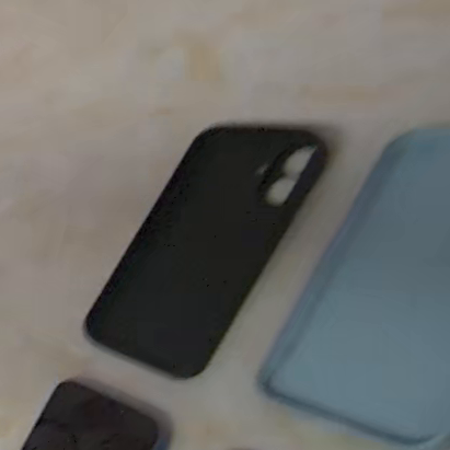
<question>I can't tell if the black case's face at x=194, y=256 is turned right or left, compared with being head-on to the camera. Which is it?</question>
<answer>left</answer>
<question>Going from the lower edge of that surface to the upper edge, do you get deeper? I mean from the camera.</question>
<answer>yes</answer>
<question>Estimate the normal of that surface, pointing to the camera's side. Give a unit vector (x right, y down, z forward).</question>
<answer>[-0.41, -0.51, -0.76]</answer>
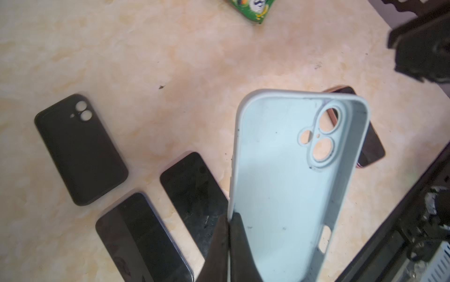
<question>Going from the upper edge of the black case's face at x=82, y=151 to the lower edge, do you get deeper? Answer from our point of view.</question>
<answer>no</answer>
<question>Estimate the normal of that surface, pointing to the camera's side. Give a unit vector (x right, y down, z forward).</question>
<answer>[0.15, -0.21, -0.97]</answer>
